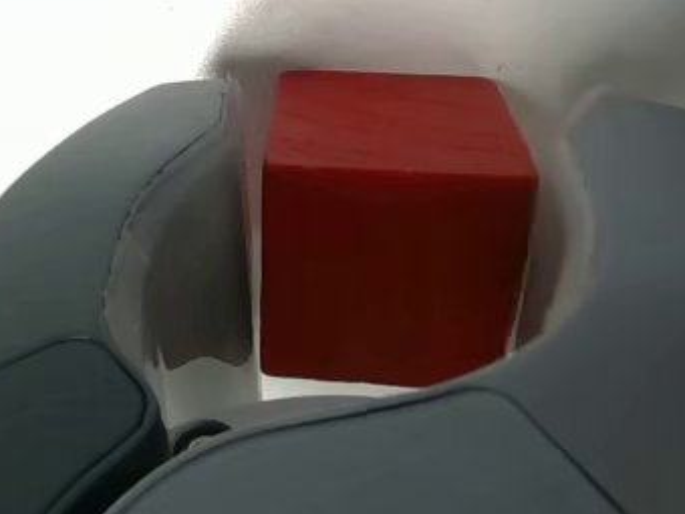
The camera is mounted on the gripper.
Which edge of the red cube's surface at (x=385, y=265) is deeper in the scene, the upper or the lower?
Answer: lower
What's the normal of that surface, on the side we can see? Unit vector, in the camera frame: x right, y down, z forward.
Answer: [0.01, 0.49, -0.87]
